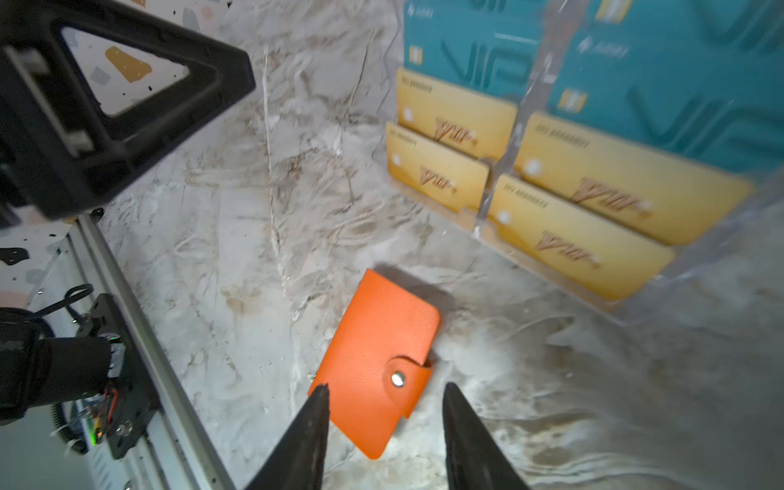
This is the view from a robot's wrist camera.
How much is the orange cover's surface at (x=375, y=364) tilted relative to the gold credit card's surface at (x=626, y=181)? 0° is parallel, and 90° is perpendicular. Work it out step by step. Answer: Normal (right, down, forward): (-0.35, -0.23, -0.91)
Other normal: (-0.68, 0.58, -0.44)
Result: 59 degrees
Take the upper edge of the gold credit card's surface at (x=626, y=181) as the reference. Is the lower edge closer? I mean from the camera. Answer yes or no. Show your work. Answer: Normal (right, down, forward): (-0.68, 0.58, -0.44)
Result: no
